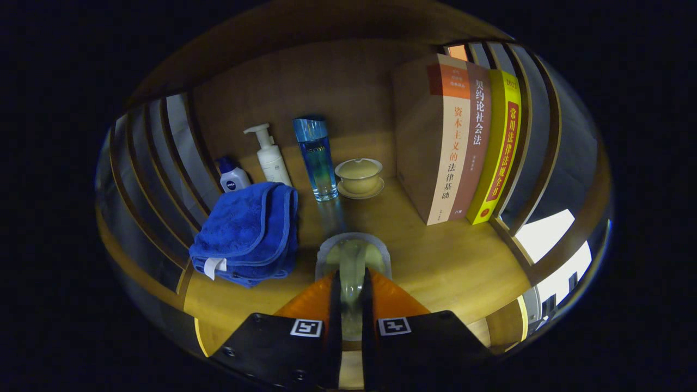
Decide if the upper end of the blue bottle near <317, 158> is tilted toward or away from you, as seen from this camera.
Toward me.
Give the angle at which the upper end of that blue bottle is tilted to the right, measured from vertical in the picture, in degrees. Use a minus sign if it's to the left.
-13
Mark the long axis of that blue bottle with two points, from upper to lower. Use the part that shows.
<308, 116> and <328, 201>
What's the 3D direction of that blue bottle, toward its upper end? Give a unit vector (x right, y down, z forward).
[-0.11, -0.79, -0.60]
